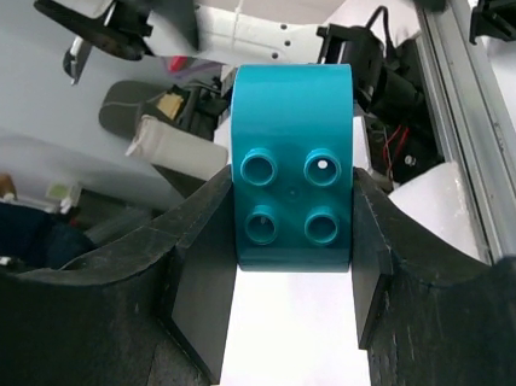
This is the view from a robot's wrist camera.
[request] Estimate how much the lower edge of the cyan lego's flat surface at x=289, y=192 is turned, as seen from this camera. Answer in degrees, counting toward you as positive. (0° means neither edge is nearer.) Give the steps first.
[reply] Normal (right, down, forward): [-0.14, 0.29, -0.95]
Result: -17
